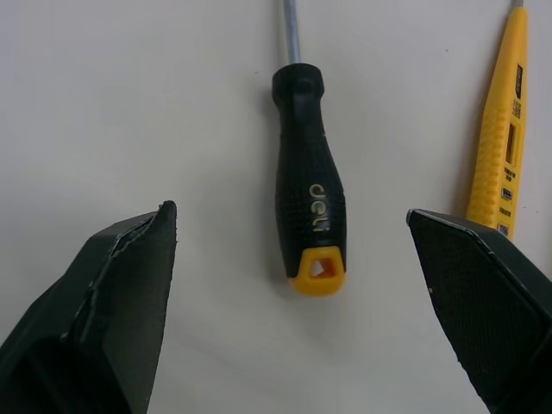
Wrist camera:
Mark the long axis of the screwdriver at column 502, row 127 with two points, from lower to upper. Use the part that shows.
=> column 487, row 235 and column 521, row 0
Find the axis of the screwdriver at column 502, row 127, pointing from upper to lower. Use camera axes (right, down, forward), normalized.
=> [-0.29, 0.93, -0.24]
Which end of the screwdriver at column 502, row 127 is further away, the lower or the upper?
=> upper
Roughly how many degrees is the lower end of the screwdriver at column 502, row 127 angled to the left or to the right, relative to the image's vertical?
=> left by 8 deg
